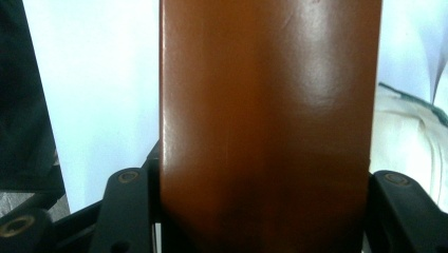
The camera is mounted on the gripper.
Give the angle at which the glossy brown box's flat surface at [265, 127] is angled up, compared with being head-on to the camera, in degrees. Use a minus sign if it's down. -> -7
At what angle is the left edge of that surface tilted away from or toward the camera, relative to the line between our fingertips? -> Away from the camera by 2°
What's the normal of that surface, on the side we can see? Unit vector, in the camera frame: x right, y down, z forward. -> [-0.03, 0.12, -0.99]
